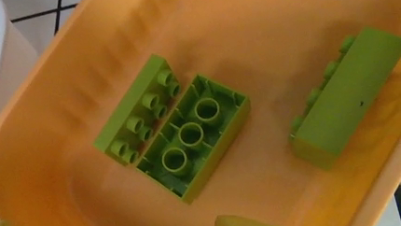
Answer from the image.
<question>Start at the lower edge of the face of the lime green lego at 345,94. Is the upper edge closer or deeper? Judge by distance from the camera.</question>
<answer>deeper</answer>
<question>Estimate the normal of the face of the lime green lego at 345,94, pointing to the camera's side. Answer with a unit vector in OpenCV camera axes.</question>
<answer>[-0.15, -0.33, -0.93]</answer>
